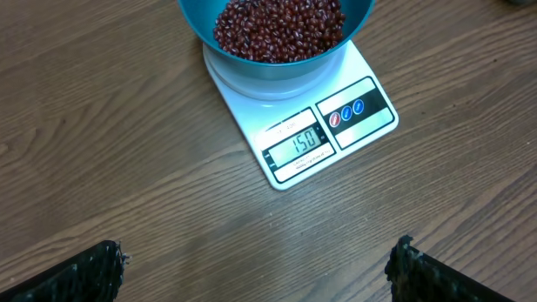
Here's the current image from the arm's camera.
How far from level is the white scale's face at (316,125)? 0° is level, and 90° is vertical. 6 degrees
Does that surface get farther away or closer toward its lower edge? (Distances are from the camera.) Closer
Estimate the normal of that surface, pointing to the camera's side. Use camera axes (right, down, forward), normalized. x=0.04, y=-0.13, z=-0.99
